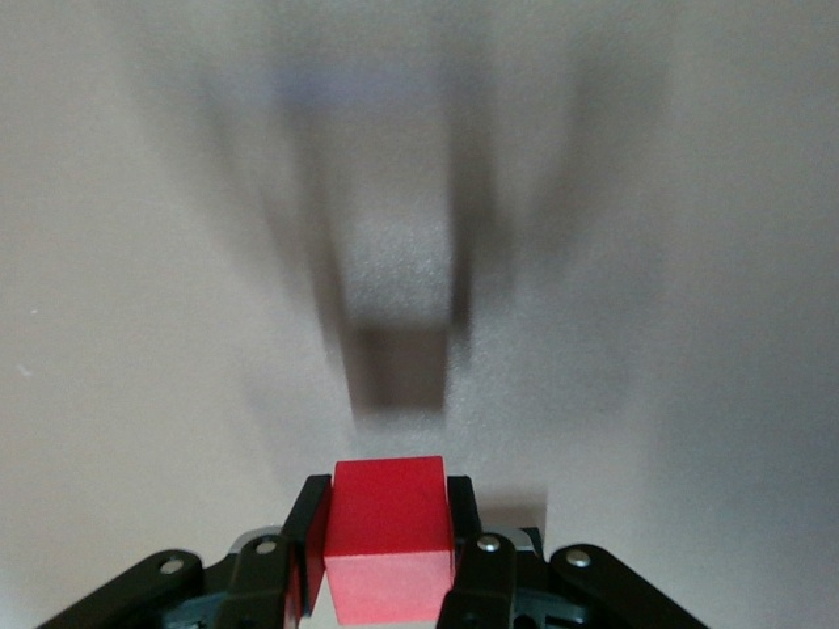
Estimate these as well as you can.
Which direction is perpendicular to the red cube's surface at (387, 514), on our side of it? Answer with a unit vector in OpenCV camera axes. [-0.05, -0.89, -0.45]
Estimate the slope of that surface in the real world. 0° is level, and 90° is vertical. 85°
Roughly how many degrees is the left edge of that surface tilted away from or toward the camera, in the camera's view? away by 6°
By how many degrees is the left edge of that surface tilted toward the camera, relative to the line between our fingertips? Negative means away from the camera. -2
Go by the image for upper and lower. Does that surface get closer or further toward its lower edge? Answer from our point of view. closer
